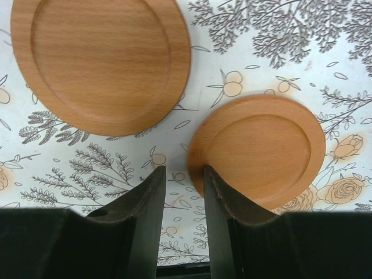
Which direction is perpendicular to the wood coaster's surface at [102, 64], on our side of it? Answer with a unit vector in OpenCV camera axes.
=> [0.02, 0.45, -0.89]
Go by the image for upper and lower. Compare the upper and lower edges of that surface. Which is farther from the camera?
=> the lower edge
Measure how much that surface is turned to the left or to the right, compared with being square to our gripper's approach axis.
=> to the right by 2°
